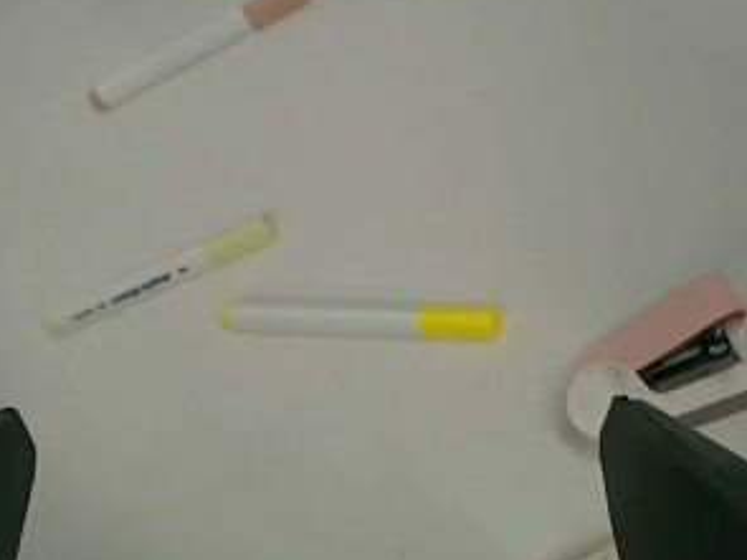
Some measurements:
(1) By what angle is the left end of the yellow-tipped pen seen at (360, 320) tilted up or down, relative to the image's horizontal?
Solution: 2° up
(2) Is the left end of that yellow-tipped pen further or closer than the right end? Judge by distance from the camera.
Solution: Further
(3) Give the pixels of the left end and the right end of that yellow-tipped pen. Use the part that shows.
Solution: (216, 315) and (505, 326)
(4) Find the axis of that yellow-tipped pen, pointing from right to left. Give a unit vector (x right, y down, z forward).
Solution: x=-0.89, y=-0.01, z=0.47
